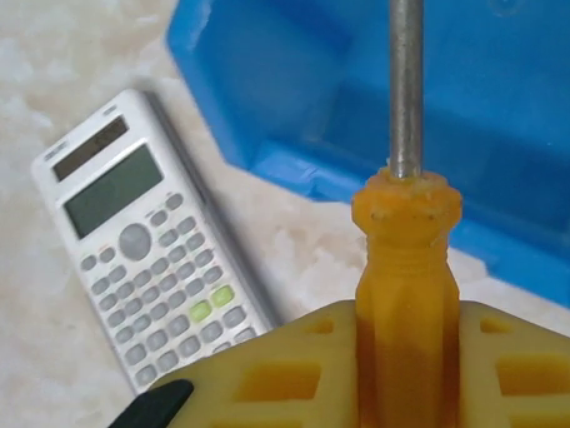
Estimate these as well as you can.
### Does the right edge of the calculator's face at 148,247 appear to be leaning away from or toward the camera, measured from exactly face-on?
Toward the camera

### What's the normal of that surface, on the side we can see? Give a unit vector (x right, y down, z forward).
(-0.41, 0.04, -0.91)

